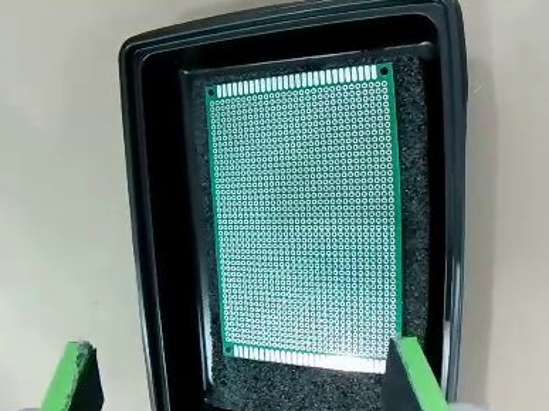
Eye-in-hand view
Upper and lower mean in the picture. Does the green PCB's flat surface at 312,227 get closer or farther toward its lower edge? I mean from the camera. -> farther
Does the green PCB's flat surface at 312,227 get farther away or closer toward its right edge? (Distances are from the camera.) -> closer
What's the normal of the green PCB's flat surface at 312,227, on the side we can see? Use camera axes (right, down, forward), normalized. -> [-0.39, 0.11, -0.91]
